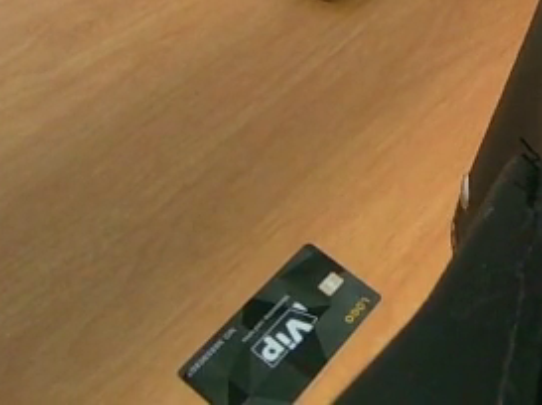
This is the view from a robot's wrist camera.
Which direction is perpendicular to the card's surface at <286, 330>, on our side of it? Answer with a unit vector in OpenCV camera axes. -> [-0.05, -0.56, -0.83]
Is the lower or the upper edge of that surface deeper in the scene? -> The upper edge.
